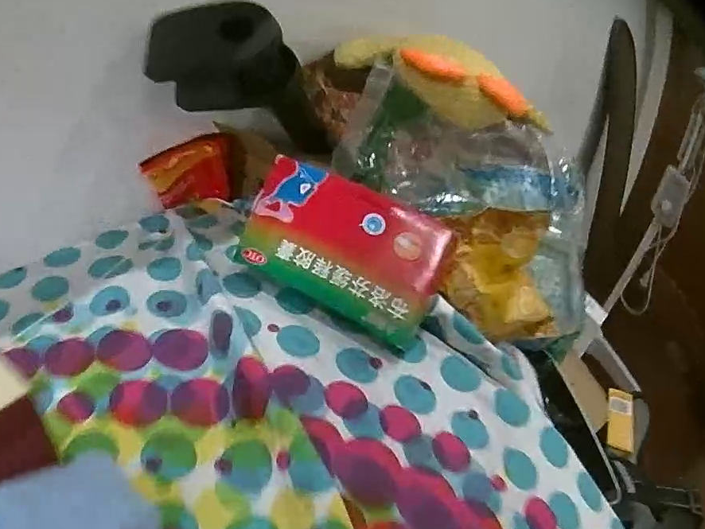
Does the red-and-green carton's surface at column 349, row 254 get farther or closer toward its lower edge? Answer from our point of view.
closer
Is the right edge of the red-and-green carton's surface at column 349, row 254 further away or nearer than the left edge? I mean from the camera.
nearer
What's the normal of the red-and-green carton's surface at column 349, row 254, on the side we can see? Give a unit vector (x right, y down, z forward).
x=-0.20, y=-0.22, z=-0.96
